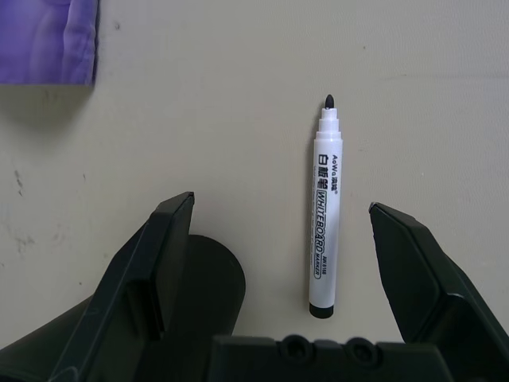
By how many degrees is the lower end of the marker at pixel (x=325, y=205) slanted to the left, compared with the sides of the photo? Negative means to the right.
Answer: 3
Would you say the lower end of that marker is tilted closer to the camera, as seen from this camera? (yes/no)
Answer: No.
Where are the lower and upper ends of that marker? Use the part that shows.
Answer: (x=320, y=318) and (x=330, y=95)
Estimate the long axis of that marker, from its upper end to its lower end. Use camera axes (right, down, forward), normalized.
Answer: [0.02, 0.97, 0.25]
